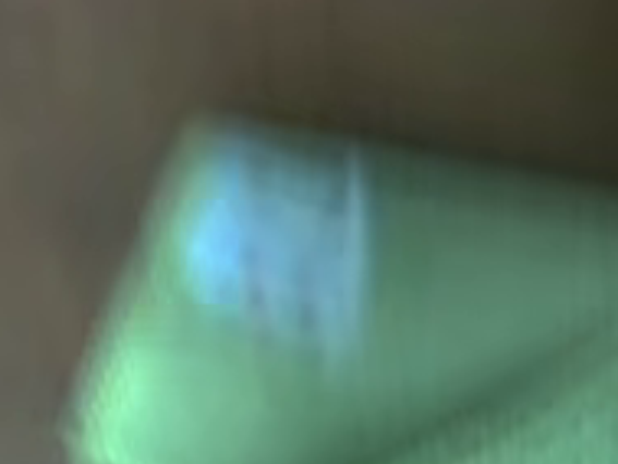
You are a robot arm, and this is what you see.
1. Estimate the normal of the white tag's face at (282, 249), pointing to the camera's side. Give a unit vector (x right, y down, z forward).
x=0.00, y=-0.22, z=-0.98
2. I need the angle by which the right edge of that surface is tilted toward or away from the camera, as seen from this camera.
Toward the camera by 1 degree
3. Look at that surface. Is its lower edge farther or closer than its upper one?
Closer
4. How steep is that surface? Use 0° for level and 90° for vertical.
0 degrees
